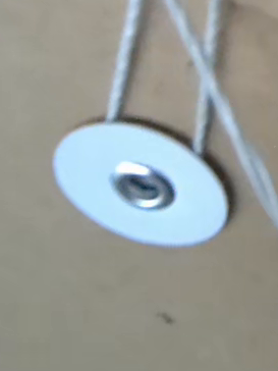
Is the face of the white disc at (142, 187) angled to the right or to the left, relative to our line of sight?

To the left

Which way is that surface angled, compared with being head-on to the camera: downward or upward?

Downward

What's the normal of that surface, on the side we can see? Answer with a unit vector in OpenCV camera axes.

[-0.41, 0.77, -0.48]

